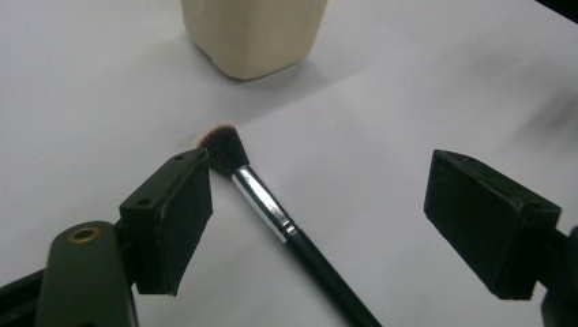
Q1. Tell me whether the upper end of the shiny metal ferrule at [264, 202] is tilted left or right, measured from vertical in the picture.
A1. left

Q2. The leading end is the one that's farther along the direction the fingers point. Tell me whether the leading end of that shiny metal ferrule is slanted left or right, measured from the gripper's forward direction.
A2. left

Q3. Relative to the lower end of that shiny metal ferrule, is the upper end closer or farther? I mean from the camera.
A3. farther

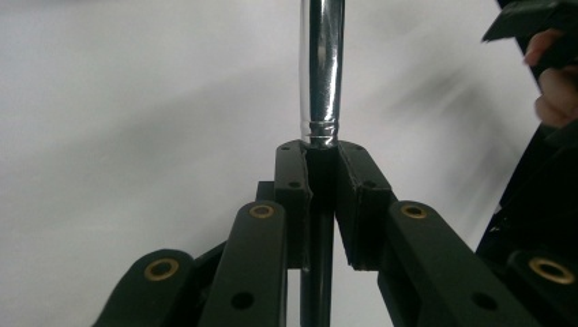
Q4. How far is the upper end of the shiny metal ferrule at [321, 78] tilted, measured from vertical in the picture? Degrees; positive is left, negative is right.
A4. -2

